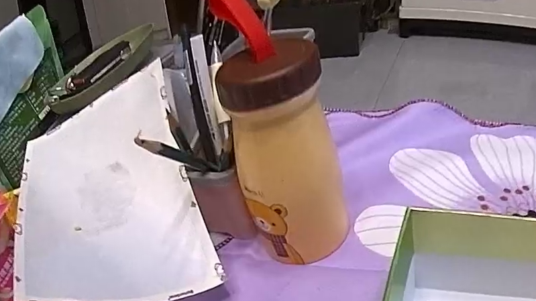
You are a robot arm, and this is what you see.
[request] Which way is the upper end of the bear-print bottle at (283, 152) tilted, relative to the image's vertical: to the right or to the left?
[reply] Left
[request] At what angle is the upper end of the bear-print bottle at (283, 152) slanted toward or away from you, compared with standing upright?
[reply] 4° away
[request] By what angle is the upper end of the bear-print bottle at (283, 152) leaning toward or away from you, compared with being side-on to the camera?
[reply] 32° toward
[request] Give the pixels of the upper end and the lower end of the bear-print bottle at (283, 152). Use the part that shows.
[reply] (263, 40) and (314, 261)
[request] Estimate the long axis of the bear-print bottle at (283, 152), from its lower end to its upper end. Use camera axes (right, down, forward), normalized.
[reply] x=-0.25, y=-0.84, z=-0.48
